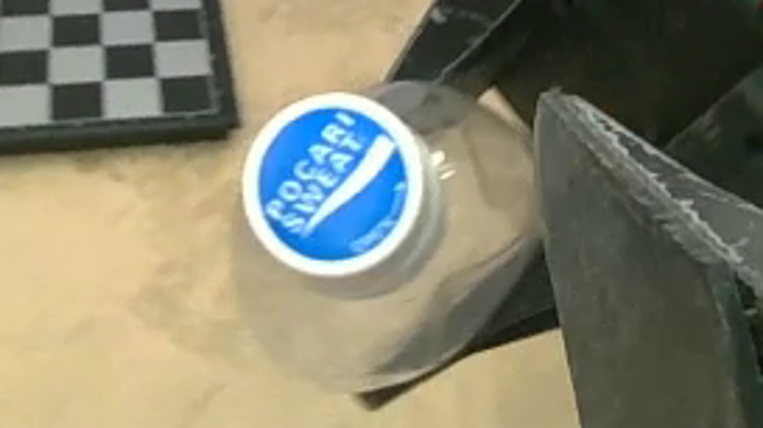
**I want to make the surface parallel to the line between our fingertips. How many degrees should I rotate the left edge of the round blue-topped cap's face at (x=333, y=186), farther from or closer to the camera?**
Turn it 11 deg closer to the camera.

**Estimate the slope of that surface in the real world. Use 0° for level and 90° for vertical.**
34 deg.

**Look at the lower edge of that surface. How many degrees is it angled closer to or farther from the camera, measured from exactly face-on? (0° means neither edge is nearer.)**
8 deg closer to the camera.

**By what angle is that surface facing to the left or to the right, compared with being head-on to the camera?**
9 deg to the left.

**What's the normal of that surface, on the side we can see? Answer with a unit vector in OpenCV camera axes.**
x=-0.12, y=-0.11, z=-0.99

